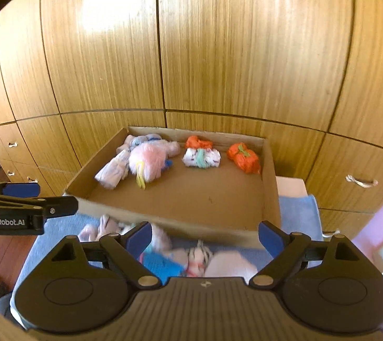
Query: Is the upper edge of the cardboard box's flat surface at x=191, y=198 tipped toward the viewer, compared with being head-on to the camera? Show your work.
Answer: Normal (right, down, forward): (-0.01, -0.75, -0.67)
Result: no
